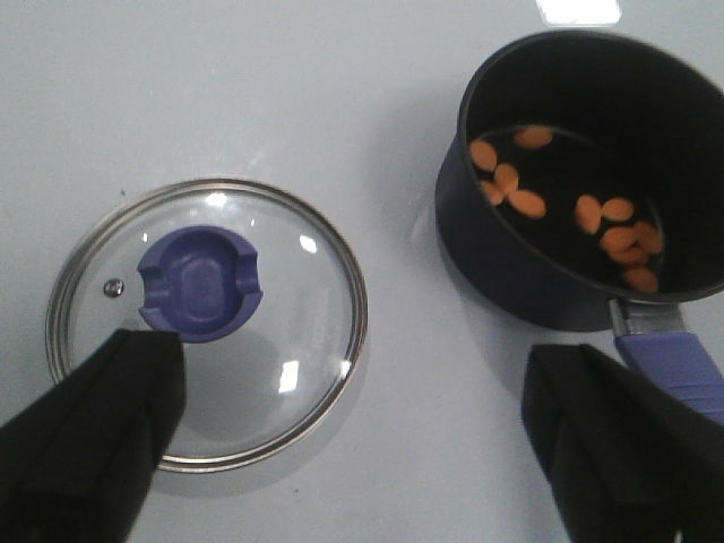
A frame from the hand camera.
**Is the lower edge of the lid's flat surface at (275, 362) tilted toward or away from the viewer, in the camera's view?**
toward the viewer

